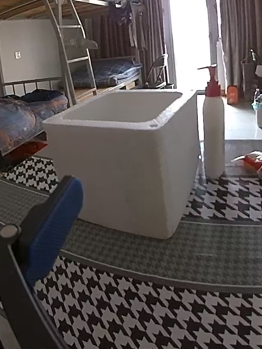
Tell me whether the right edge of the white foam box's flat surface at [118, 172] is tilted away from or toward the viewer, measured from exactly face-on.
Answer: Toward.
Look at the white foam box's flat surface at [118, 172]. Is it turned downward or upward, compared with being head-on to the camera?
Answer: Down.
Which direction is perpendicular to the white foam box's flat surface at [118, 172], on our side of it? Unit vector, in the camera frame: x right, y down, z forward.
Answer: [-0.43, 0.52, -0.74]
